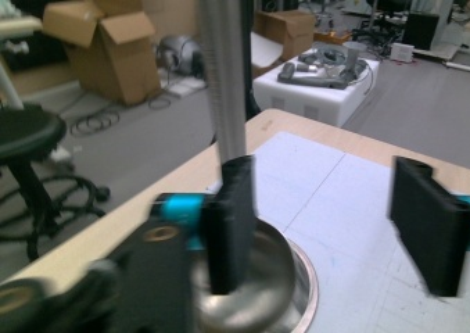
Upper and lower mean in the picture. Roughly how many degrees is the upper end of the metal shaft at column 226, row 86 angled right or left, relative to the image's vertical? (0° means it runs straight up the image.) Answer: left by 5°
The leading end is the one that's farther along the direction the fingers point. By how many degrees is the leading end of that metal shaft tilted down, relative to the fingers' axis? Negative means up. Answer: 71
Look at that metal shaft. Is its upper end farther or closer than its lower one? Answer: closer
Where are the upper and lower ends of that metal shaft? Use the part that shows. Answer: column 219, row 0 and column 233, row 161
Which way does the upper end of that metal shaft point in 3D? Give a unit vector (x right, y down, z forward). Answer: (-0.07, -0.81, -0.58)
